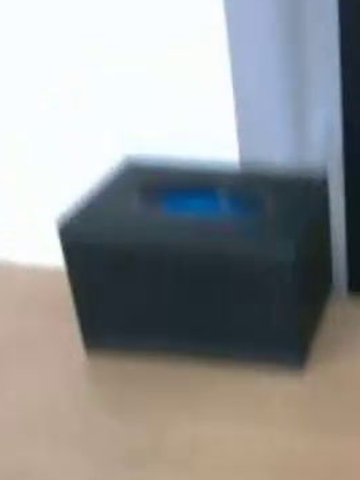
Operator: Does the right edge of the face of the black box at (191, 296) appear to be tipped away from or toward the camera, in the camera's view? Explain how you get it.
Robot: Normal (right, down, forward): x=-0.40, y=0.43, z=-0.81
Result: toward the camera
